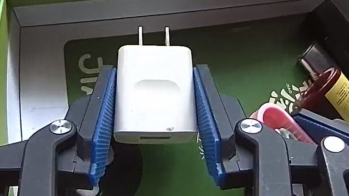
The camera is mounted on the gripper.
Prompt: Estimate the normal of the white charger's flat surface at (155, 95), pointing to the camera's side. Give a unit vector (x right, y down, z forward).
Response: (0.16, -0.35, -0.92)

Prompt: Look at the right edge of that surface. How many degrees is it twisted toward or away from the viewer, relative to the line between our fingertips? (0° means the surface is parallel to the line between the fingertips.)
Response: away from the viewer by 4 degrees

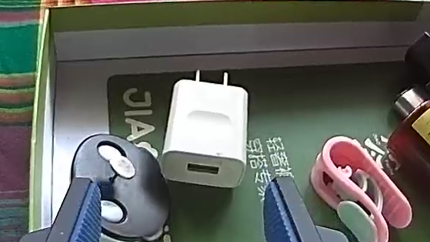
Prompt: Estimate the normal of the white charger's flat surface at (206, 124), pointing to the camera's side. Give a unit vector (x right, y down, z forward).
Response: (0.13, -0.64, -0.76)

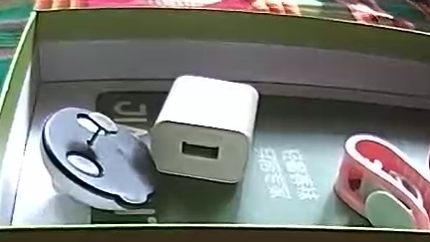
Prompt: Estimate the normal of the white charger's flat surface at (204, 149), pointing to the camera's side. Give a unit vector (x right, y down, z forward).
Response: (-0.11, 0.39, -0.91)

